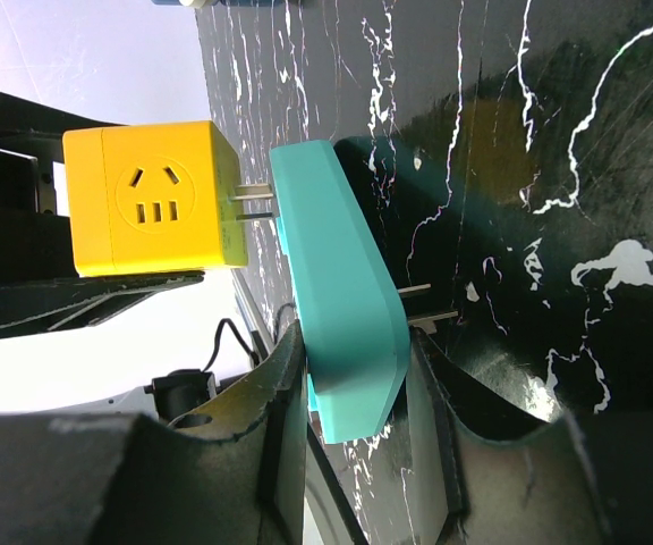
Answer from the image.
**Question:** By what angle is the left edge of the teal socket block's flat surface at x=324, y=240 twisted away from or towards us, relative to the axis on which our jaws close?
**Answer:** Away by 2 deg.

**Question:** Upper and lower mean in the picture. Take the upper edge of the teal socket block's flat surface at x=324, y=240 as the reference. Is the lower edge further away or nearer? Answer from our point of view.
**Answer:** Nearer.

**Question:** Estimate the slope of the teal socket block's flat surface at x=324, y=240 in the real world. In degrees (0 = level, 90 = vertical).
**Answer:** 82 deg.

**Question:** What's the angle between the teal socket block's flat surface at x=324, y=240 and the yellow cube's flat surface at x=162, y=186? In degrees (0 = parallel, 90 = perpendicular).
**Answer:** 49 deg.

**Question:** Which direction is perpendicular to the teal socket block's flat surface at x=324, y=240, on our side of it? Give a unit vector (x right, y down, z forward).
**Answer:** (-0.11, -0.75, -0.65)

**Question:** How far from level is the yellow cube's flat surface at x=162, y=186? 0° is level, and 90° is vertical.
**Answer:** 73 deg.

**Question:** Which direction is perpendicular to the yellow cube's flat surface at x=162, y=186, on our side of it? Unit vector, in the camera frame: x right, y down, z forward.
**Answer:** (-0.01, 0.00, -1.00)

